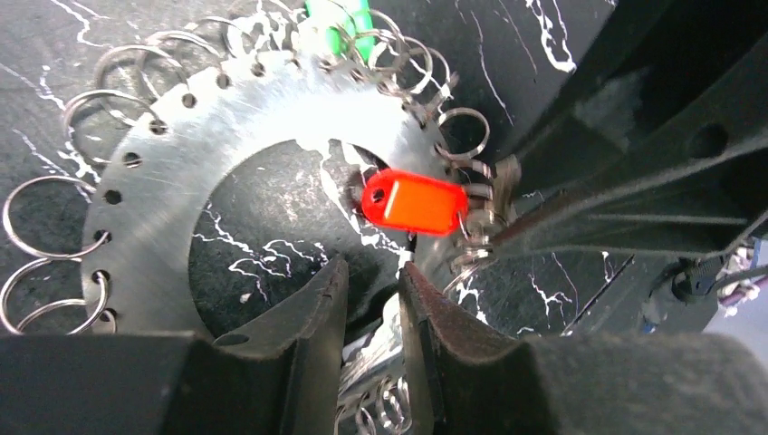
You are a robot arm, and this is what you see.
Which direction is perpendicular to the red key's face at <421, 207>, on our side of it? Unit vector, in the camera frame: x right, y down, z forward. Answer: [0.50, 0.30, -0.82]
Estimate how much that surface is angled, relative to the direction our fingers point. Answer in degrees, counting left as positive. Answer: -32
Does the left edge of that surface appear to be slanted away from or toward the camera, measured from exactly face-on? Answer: Toward
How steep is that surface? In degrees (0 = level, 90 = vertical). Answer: 10°
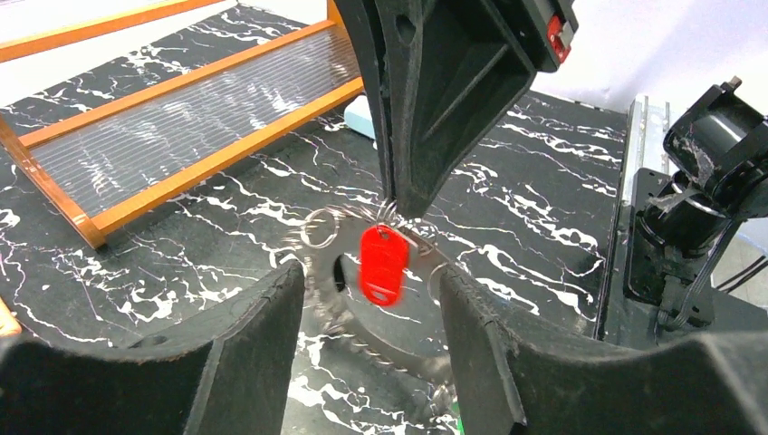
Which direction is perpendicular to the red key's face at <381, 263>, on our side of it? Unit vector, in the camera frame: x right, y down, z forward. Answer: [-0.33, 0.53, -0.78]
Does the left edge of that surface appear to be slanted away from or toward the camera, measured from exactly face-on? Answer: Away
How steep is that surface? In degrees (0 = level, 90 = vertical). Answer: 78°
